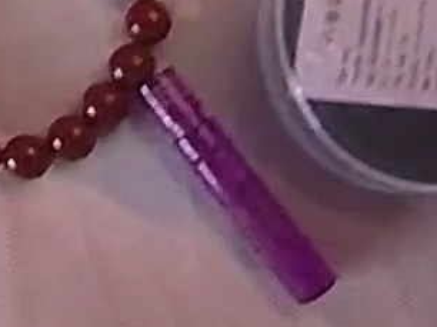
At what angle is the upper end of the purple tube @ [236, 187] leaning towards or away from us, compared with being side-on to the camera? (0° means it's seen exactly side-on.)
towards by 7 degrees

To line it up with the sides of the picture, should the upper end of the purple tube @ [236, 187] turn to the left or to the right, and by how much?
turn it right by 37 degrees

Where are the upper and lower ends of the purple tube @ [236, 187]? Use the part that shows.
[152, 75] and [321, 295]

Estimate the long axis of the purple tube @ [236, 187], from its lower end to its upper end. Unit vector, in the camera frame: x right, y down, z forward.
x=-0.59, y=-0.81, z=-0.08

